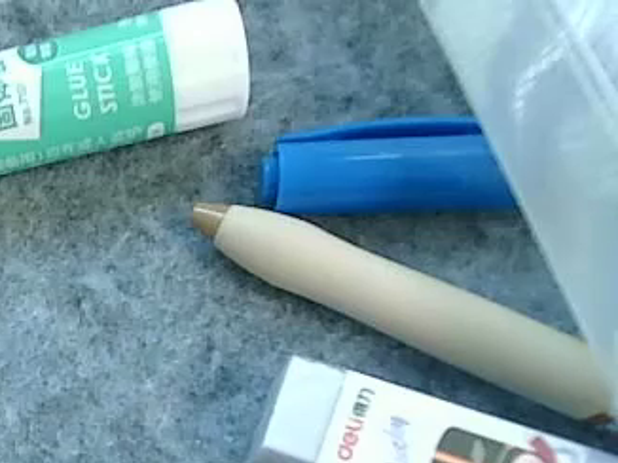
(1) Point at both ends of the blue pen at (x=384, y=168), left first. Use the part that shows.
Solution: (x=260, y=176) and (x=520, y=161)
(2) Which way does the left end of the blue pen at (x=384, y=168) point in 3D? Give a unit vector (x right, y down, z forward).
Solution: x=-0.99, y=0.01, z=-0.17
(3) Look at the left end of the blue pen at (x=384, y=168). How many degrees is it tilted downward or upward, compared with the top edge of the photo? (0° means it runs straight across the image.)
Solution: 3° down
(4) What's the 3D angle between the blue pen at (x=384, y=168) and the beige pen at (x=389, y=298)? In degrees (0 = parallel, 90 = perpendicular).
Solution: 29°
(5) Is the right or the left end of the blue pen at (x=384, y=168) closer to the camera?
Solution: left
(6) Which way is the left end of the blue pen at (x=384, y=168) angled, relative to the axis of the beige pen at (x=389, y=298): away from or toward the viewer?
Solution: toward
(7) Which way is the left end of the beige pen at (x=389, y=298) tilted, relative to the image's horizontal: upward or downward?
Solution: up
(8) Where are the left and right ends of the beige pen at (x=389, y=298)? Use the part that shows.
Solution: (x=193, y=209) and (x=614, y=400)
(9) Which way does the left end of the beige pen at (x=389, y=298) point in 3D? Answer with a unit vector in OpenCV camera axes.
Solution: x=-0.90, y=-0.44, z=0.04
